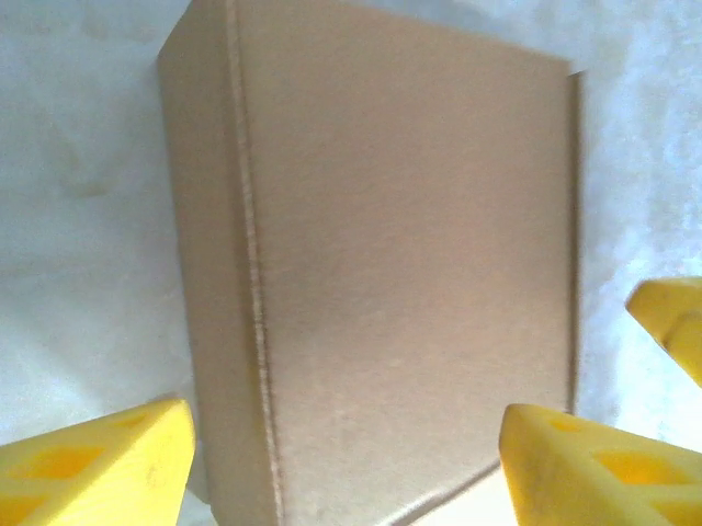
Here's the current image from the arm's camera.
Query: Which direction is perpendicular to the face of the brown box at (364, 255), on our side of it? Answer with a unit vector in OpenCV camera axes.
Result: x=0.60, y=0.08, z=-0.79
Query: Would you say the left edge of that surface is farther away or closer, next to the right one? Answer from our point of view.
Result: closer
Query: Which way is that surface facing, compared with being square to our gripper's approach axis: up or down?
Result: up
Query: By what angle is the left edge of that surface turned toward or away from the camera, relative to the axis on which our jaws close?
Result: toward by 36 degrees
